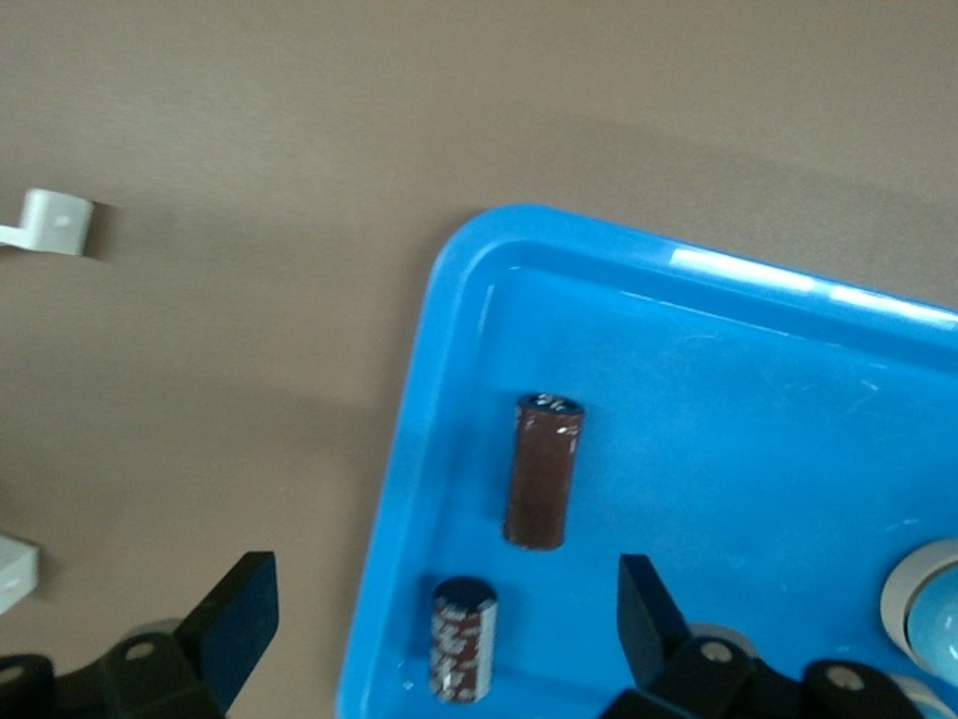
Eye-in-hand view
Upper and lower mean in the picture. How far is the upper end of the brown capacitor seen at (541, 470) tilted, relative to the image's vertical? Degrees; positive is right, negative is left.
8
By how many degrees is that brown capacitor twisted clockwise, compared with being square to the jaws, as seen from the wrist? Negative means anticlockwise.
8
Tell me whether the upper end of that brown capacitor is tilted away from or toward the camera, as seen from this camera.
toward
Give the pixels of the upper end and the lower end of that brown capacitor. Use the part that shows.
(552, 394) and (530, 550)
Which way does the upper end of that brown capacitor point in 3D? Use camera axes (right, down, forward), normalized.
(0.12, -0.98, -0.15)
